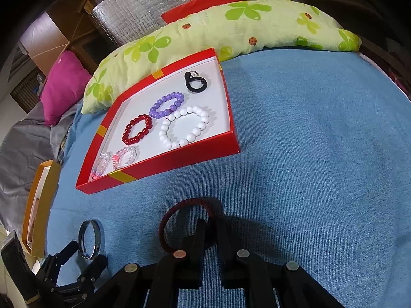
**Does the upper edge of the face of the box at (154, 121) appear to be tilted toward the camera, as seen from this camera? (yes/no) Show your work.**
Normal (right, down, forward): x=-0.37, y=-0.54, z=-0.75
Result: No

